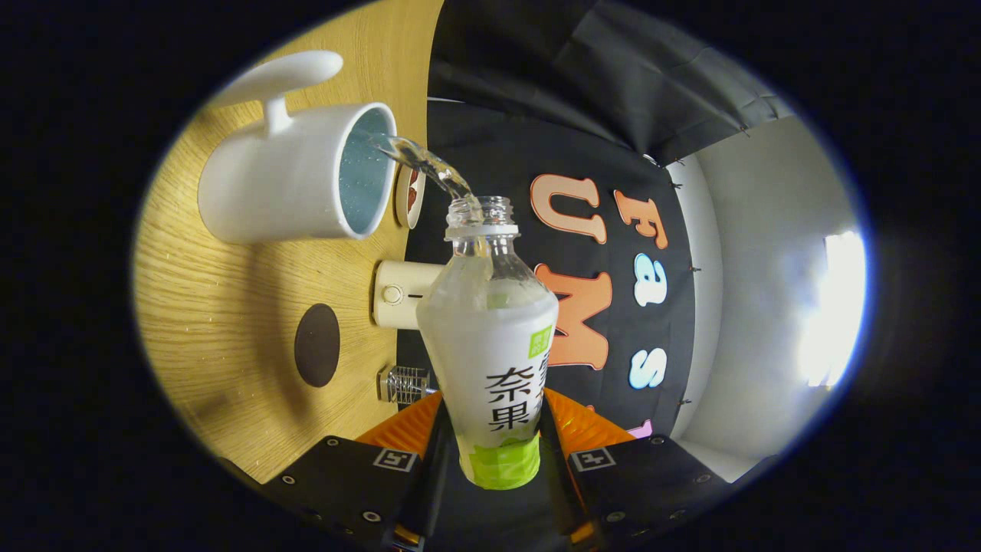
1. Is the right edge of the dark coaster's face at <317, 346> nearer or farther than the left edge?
farther
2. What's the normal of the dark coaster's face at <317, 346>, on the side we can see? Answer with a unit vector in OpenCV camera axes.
[1.00, 0.06, 0.07]
